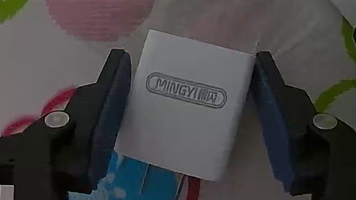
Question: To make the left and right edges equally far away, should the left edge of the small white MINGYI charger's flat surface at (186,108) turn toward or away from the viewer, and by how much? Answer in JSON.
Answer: {"turn": "toward", "degrees": 3}

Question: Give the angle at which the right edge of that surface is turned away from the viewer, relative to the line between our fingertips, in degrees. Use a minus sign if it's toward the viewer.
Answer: -4

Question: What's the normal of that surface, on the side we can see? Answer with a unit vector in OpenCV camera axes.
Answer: [-0.09, -0.02, -1.00]

